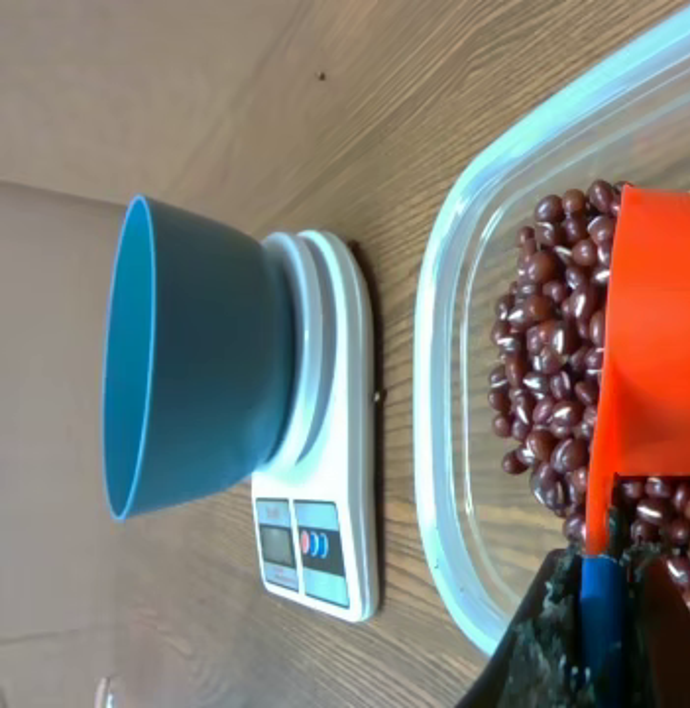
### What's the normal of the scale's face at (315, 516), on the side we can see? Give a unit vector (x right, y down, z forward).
(-0.92, 0.01, -0.39)

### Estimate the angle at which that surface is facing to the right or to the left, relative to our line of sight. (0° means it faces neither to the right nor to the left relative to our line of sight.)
to the left by 70°

